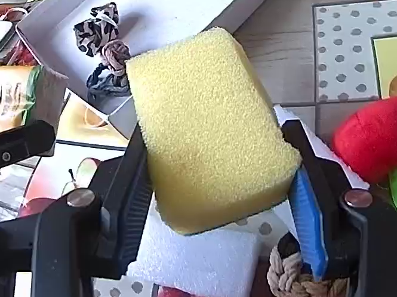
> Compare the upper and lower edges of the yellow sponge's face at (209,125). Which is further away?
Upper.
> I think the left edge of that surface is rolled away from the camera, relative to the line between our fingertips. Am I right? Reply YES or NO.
YES
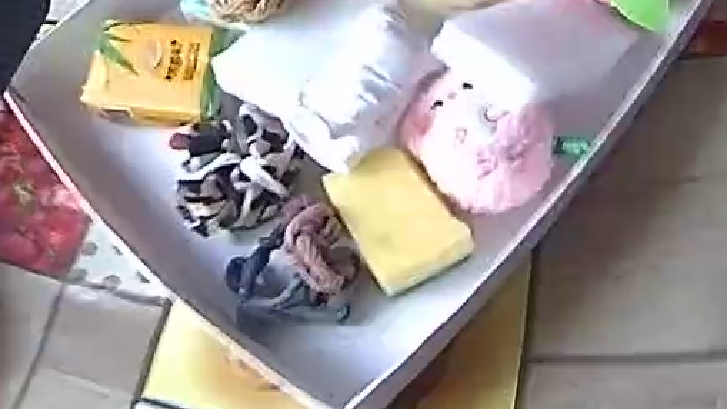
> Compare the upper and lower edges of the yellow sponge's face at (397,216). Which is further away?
Upper.
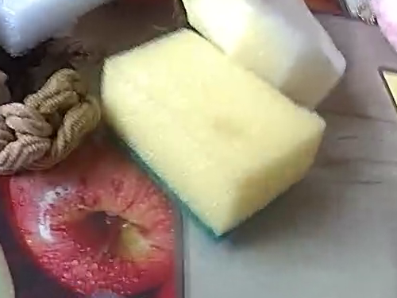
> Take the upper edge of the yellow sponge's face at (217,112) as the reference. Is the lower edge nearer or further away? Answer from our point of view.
Nearer.
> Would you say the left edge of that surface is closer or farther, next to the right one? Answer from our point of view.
Closer.
